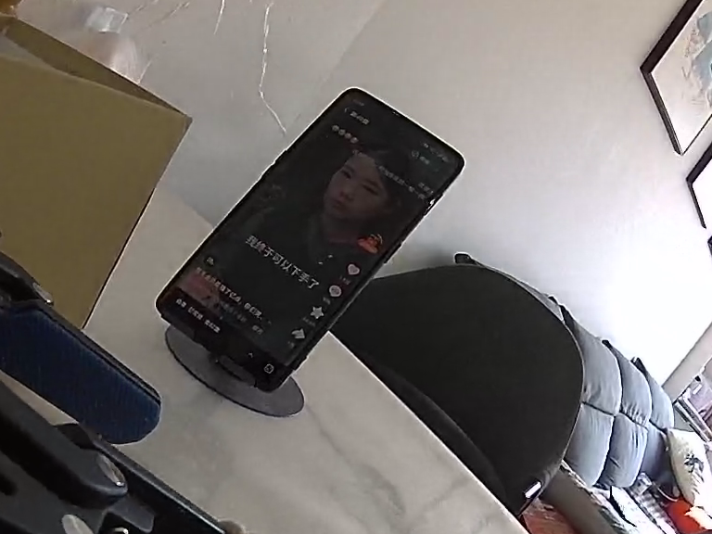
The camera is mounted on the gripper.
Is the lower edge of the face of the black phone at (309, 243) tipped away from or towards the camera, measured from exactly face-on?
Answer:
Towards
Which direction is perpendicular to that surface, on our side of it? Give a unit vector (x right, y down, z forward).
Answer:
[0.04, -0.33, -0.94]
